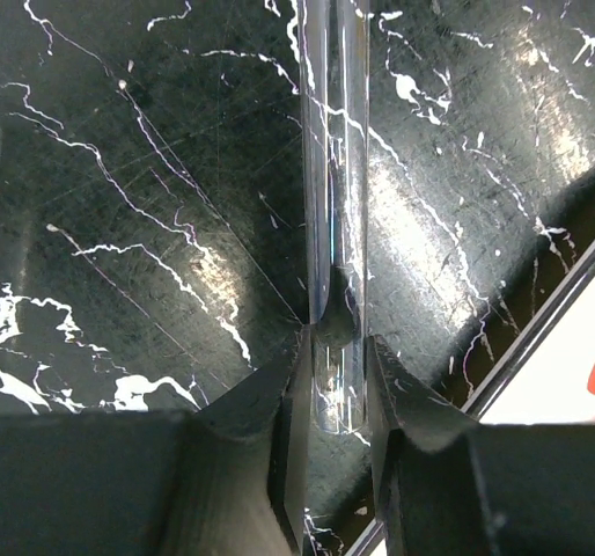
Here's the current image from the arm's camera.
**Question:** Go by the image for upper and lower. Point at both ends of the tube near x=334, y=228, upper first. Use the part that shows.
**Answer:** x=331, y=0 and x=337, y=433

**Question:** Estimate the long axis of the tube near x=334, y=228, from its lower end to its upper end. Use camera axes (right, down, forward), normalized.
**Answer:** x=-0.04, y=-0.97, z=-0.25

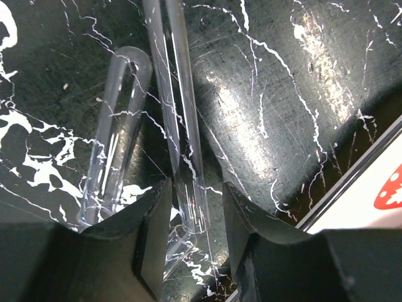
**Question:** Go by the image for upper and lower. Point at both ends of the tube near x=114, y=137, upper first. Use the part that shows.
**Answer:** x=135, y=47 and x=94, y=228

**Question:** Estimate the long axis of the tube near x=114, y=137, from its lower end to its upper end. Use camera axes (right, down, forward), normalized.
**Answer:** x=0.32, y=-0.90, z=-0.31

